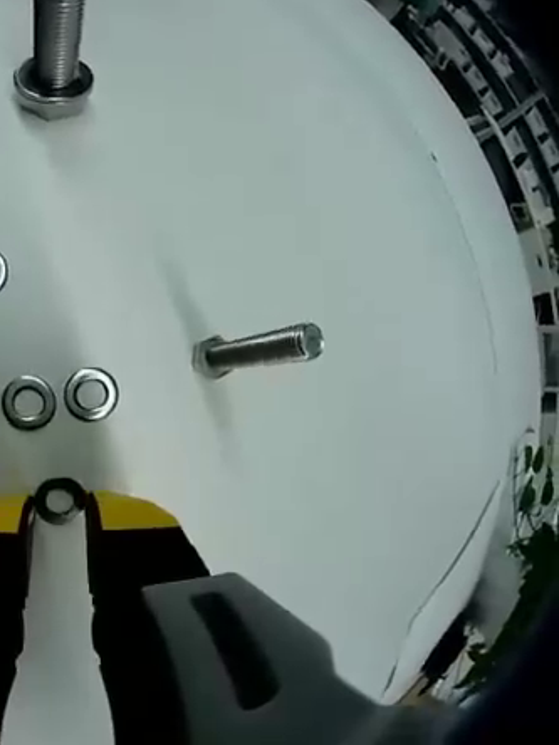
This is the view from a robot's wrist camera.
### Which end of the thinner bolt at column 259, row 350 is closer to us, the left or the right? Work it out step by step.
Ends: right column 323, row 339; left column 193, row 361
Axis, left to right (right, down, forward): [0.63, -0.03, -0.78]
Result: The right end

